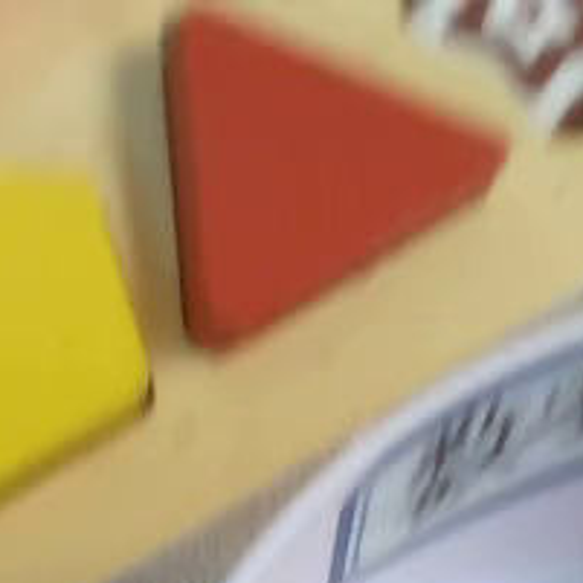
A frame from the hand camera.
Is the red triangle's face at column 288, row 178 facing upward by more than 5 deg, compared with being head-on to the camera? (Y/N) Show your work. Normal (right, down, forward): x=0.19, y=-0.40, z=-0.90
Result: Y
